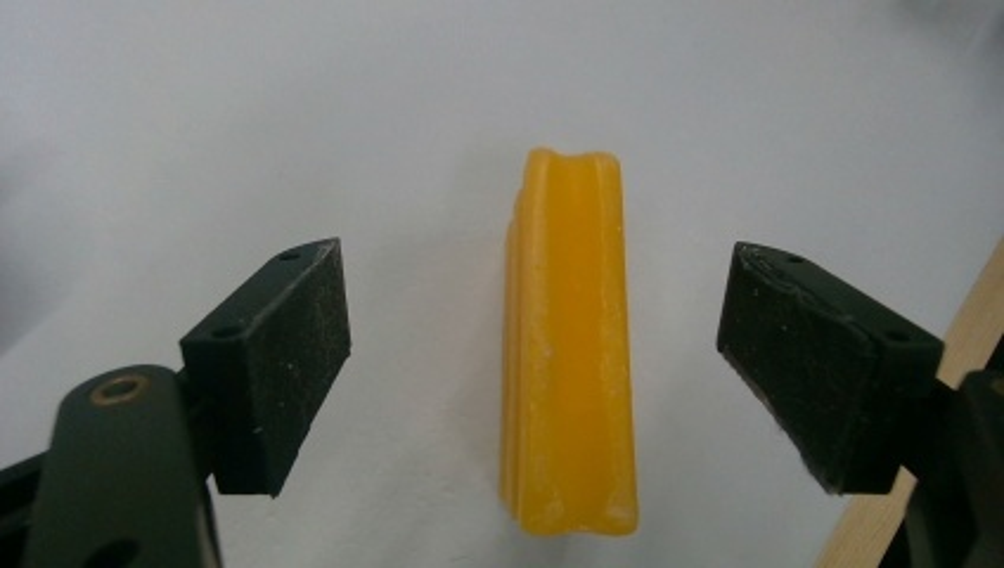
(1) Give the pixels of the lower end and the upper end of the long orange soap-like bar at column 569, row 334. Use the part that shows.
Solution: column 577, row 534 and column 560, row 148
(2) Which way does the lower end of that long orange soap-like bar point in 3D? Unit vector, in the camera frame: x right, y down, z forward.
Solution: [0.02, 0.98, -0.19]
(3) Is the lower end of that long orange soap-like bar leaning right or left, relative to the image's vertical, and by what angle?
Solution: right by 2°
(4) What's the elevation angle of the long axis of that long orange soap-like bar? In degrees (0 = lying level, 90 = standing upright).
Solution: 5°
